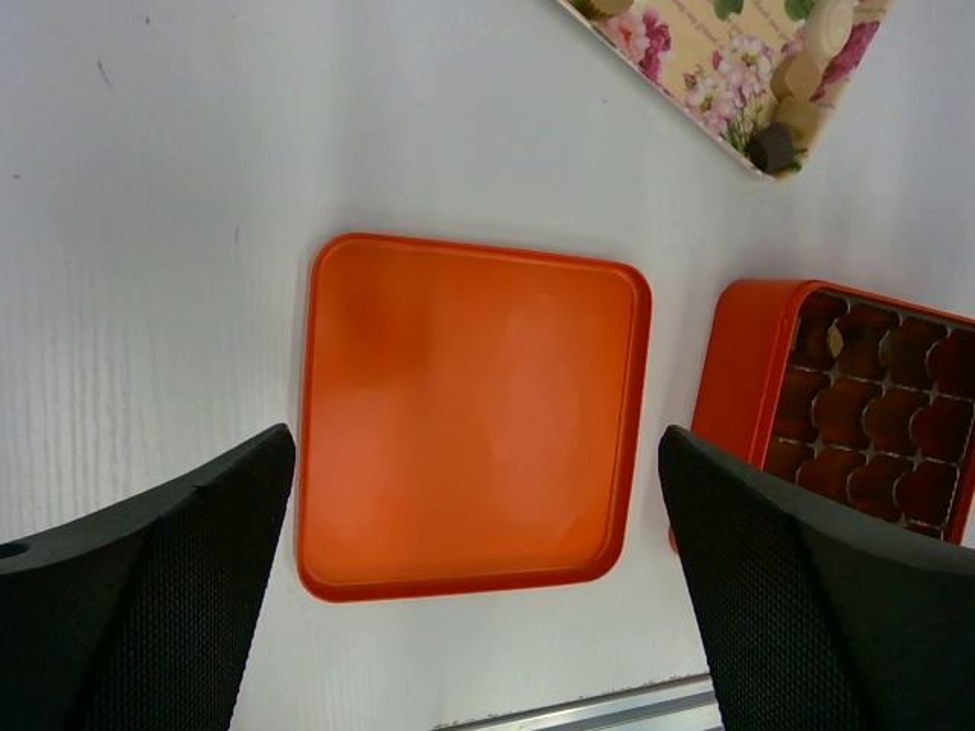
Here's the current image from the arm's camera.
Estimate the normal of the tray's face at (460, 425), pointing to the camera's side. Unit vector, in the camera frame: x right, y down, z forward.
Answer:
[0.33, 0.14, -0.93]
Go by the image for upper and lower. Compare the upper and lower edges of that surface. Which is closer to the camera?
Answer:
Upper
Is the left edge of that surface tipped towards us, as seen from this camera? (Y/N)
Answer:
Y
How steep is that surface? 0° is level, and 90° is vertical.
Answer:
0 deg
